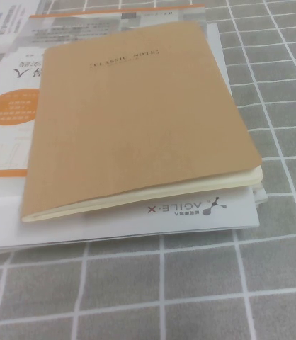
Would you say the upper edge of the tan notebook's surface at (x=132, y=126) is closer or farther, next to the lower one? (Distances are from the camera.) Farther.
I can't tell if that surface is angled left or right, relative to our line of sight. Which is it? Left.
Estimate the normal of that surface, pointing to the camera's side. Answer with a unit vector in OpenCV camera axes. [-0.20, -0.71, -0.67]
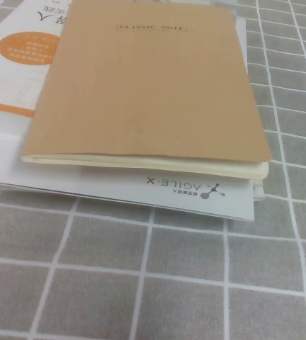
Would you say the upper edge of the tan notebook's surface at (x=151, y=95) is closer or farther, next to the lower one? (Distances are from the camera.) Farther.
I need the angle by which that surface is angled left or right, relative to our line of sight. 2 deg right.
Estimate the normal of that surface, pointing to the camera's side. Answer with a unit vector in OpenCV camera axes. [0.01, -0.72, -0.70]
